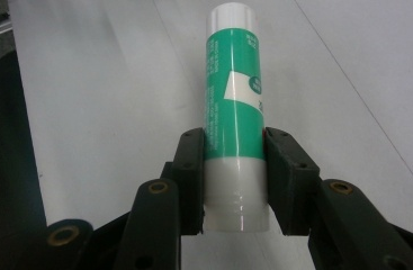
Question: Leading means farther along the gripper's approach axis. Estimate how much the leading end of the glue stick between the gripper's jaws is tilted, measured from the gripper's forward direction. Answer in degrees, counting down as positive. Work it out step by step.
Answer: Ends: upper (232,2); lower (236,231)
Axis, lower to upper (right, down, forward): x=0.02, y=-0.95, z=0.32
Fingers: x=0.02, y=-0.31, z=0.95
Result: -53

